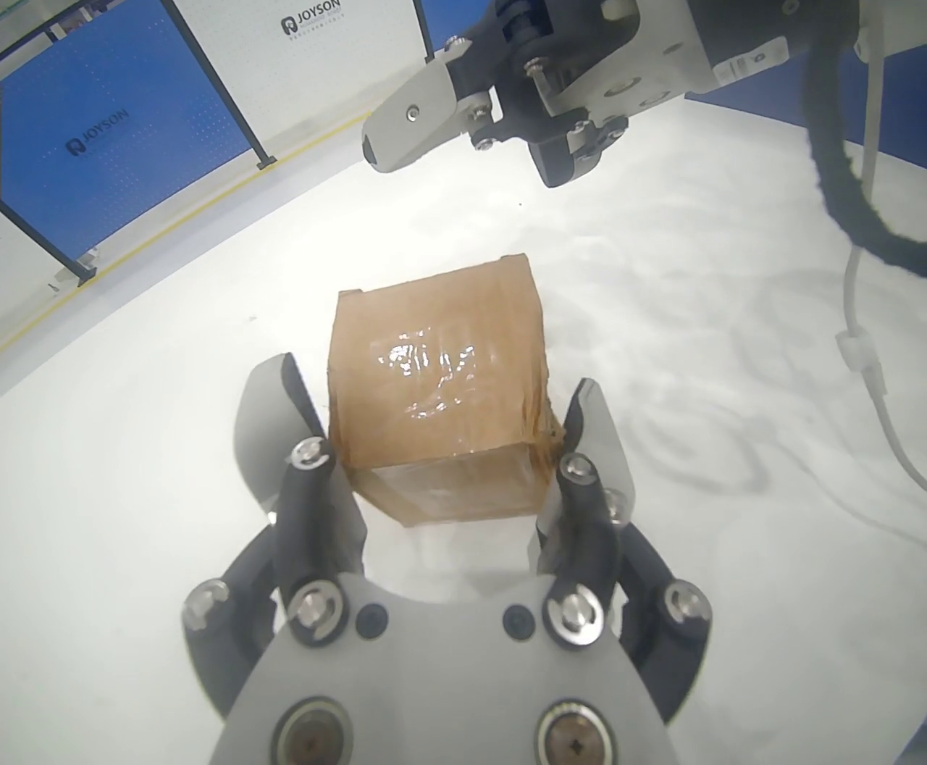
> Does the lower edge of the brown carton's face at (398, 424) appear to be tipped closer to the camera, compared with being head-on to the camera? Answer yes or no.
yes
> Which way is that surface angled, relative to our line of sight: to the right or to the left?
left
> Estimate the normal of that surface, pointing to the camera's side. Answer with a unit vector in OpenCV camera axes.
[-0.13, -0.35, -0.93]
